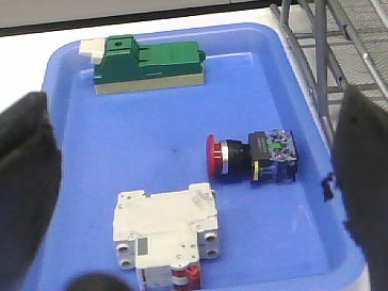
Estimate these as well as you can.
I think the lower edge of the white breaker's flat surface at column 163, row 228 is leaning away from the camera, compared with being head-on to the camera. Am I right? no
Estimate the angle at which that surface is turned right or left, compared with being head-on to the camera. left by 7 degrees
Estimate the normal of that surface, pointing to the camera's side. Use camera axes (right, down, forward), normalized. [-0.06, -0.68, -0.73]
